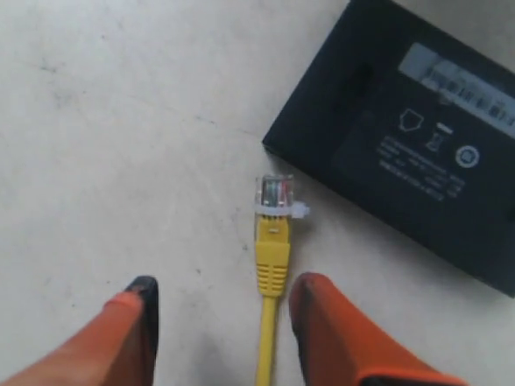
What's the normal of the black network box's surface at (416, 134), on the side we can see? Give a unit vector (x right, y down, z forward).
[-0.04, 0.06, -1.00]

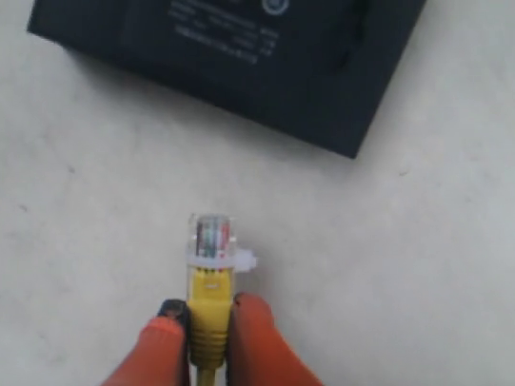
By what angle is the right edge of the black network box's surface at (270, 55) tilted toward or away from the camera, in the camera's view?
8° away from the camera

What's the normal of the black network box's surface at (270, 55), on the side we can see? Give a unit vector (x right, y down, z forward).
[0.11, 0.22, -0.97]

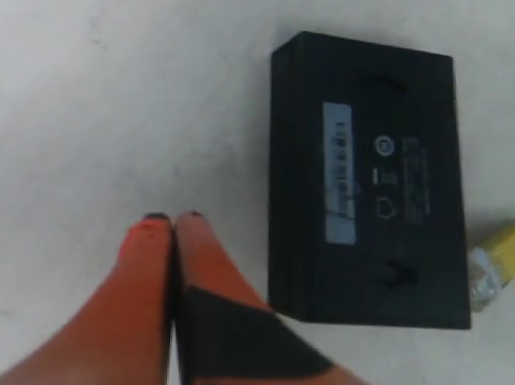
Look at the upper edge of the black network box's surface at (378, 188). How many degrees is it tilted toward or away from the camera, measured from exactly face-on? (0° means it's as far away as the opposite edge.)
7° away from the camera

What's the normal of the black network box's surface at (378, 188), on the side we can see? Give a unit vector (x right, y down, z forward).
[0.39, -0.08, -0.92]

